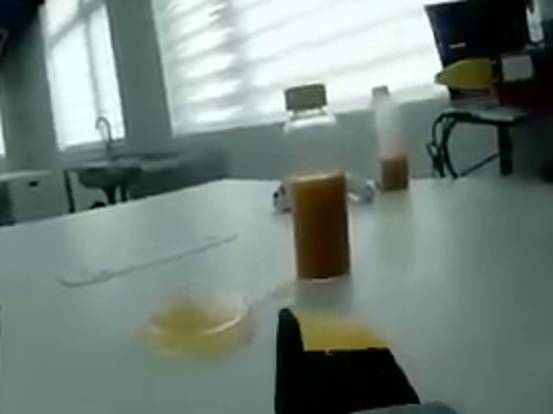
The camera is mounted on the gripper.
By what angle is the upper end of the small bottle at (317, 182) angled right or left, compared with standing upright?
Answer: 0°
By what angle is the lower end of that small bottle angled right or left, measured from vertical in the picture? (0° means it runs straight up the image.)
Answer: 6° right
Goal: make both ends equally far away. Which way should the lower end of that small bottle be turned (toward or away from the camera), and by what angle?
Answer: turn it 6° toward the camera
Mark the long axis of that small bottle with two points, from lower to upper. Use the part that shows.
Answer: (324, 279) and (304, 85)
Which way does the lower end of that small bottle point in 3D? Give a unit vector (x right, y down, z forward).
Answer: x=0.11, y=0.98, z=0.14
